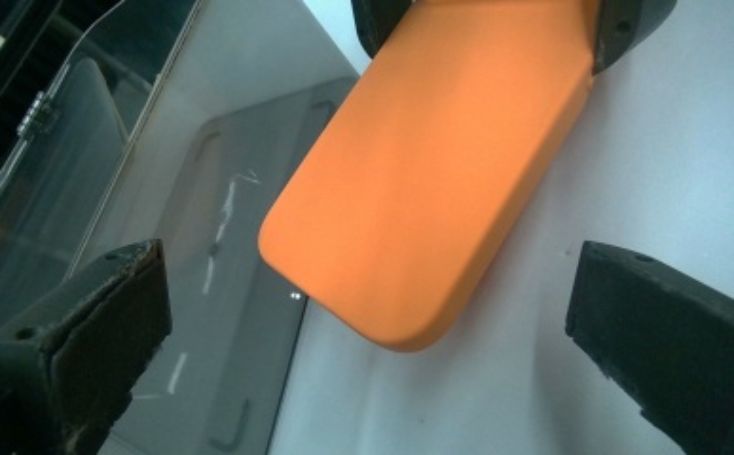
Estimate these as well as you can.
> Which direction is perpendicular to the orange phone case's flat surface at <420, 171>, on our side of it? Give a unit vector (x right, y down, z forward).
(-0.51, -0.43, -0.75)
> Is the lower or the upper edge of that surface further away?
The upper edge.
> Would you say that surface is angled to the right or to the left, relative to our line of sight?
Left.
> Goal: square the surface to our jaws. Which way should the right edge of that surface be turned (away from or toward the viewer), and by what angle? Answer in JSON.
{"turn": "away", "degrees": 35}
